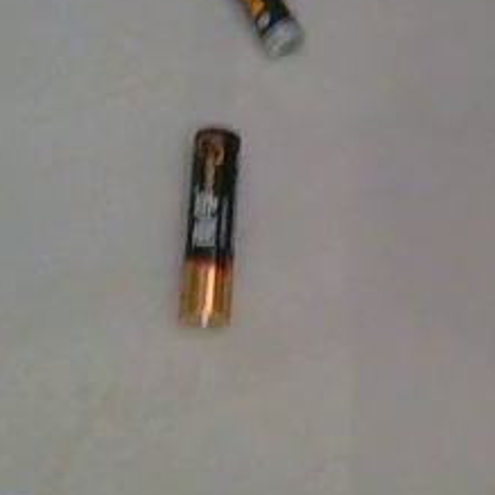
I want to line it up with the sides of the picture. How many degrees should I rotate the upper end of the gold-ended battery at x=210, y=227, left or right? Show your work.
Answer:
Ends: upper x=217, y=128; lower x=203, y=326
Result: turn it 4 degrees left
